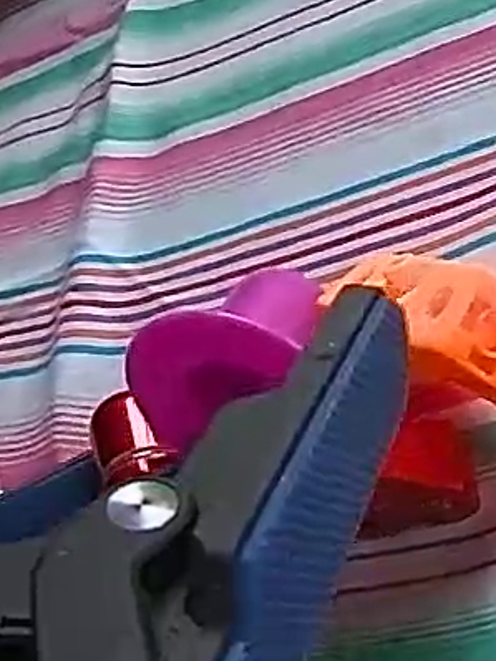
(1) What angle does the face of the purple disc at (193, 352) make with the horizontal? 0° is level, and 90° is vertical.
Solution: 63 degrees
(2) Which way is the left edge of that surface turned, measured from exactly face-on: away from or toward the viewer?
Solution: Away
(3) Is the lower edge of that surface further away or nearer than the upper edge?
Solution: Further away
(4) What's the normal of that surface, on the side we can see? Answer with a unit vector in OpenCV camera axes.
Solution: [-0.32, 0.60, -0.73]
